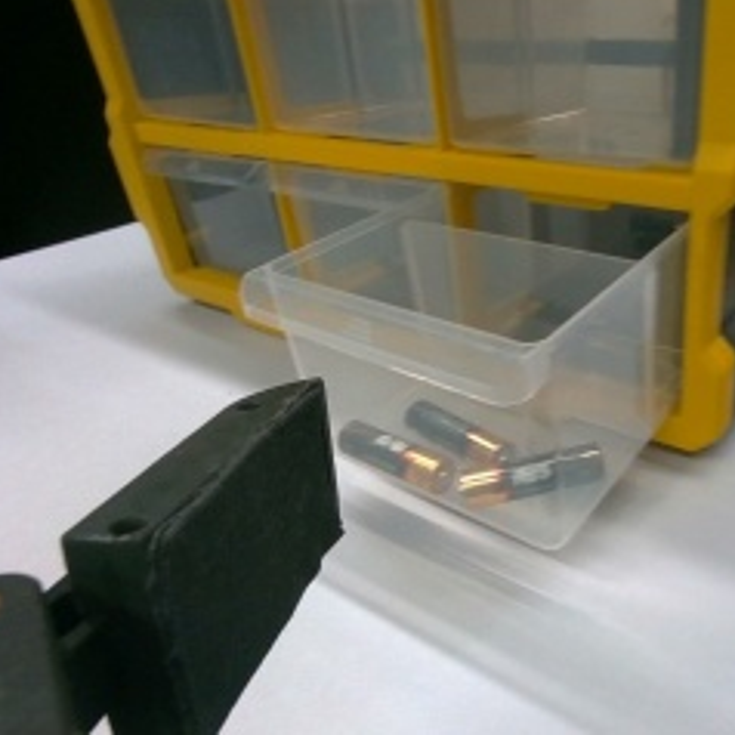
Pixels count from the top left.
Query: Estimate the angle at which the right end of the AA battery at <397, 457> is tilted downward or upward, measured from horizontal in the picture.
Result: 24 degrees down
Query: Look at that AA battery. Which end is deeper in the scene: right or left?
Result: Left
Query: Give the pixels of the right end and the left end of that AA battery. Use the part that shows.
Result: <453, 481> and <340, 431>
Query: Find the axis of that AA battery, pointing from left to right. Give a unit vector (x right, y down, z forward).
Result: [0.73, 0.29, -0.62]
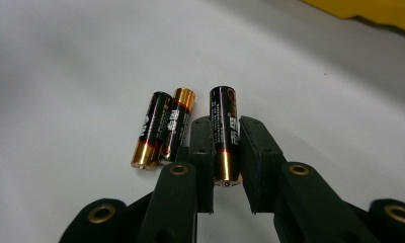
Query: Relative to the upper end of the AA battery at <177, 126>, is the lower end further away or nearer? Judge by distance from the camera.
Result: Nearer
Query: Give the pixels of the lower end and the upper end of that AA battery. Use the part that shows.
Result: <166, 164> and <187, 89>
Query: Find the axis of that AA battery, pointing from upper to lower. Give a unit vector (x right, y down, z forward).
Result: [-0.20, 0.88, -0.43]
